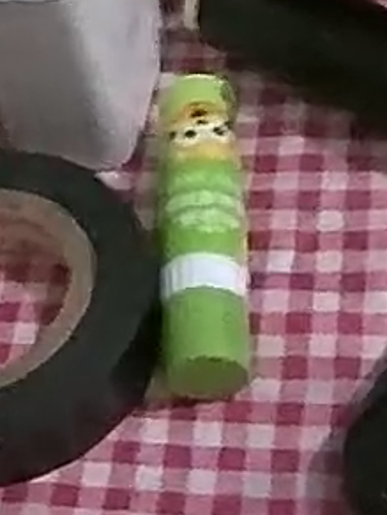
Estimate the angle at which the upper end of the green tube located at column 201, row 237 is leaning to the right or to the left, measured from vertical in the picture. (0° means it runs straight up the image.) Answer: 2° to the left
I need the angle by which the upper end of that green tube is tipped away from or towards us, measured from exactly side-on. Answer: 36° away from us
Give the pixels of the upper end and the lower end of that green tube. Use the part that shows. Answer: column 196, row 74 and column 209, row 399
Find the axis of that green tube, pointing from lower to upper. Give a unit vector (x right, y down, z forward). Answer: (-0.03, -0.82, 0.57)
